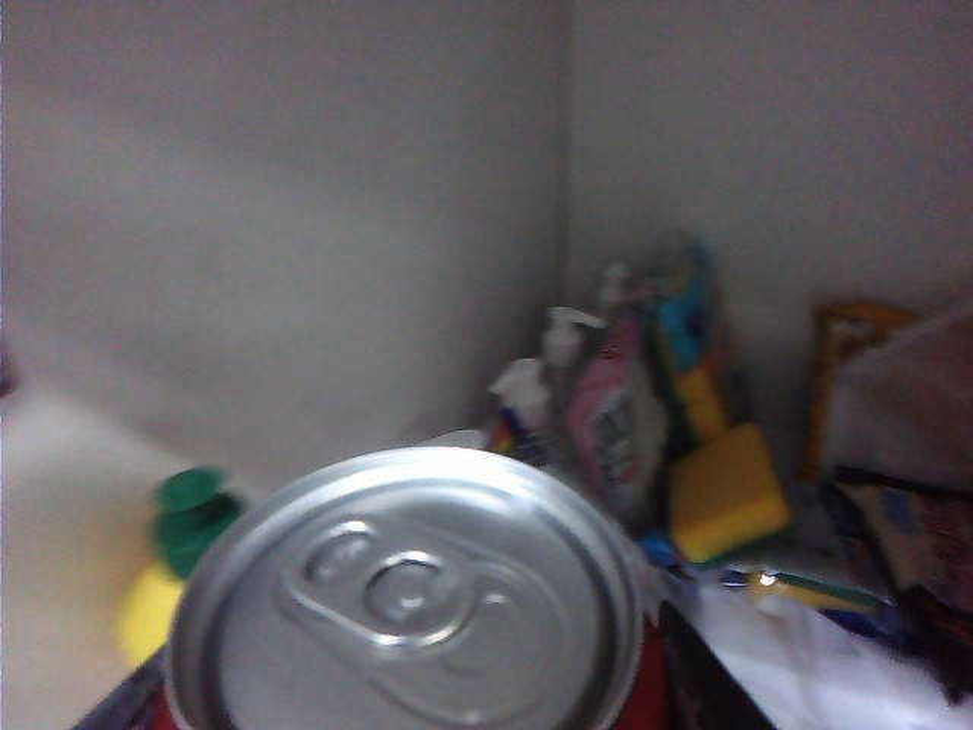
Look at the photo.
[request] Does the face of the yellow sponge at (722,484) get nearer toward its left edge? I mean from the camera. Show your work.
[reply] Normal (right, down, forward): x=-0.48, y=-0.81, z=-0.34
Result: Nope
